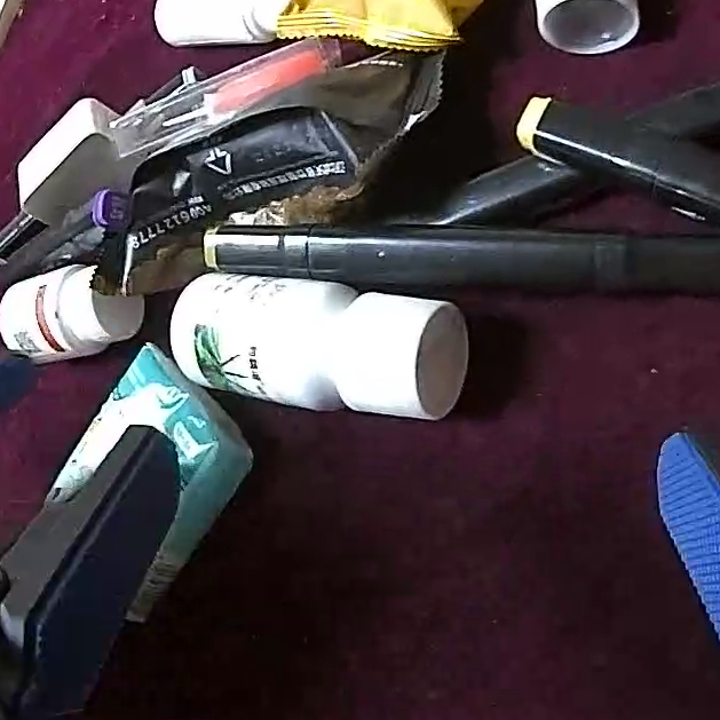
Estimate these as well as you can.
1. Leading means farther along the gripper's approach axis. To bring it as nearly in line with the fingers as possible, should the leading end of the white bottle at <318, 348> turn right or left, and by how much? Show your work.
Ends: left <171, 318>; right <465, 374>
Axis, right to left (right, down, forward): (-0.89, -0.16, 0.43)
Fingers: (0.07, -0.40, 0.91)
Result: Turn it right by 66 deg.
